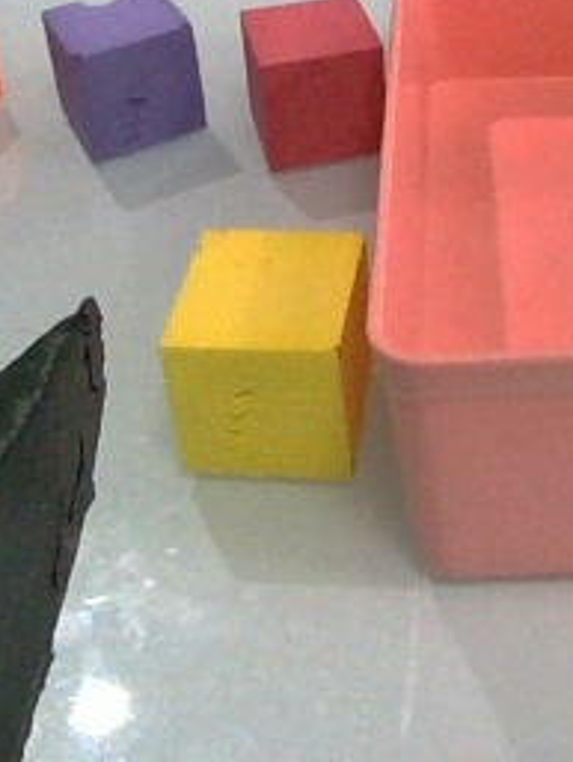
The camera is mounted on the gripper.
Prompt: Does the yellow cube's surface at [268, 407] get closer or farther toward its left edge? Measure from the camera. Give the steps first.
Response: Normal (right, down, forward): (-0.18, 0.71, -0.67)
Result: Farther.

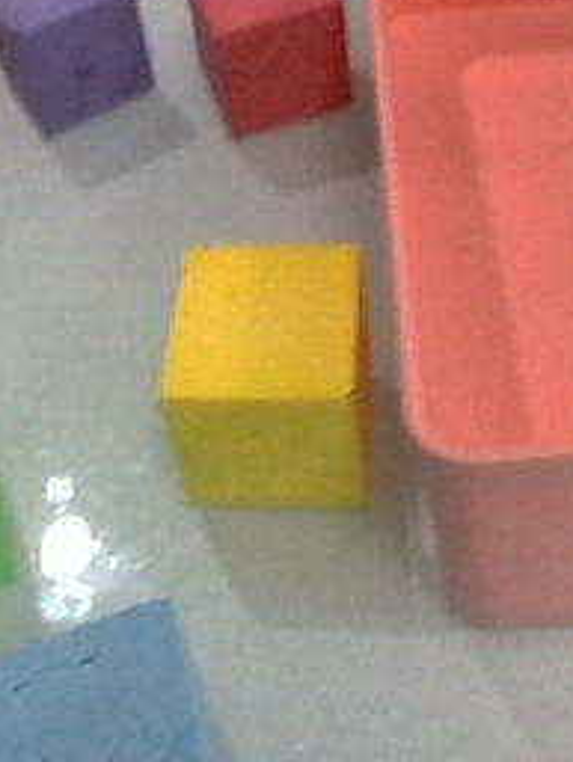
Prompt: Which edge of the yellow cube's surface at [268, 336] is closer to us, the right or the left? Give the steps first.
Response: Normal (right, down, forward): (-0.11, -0.58, -0.81)
Result: Right.

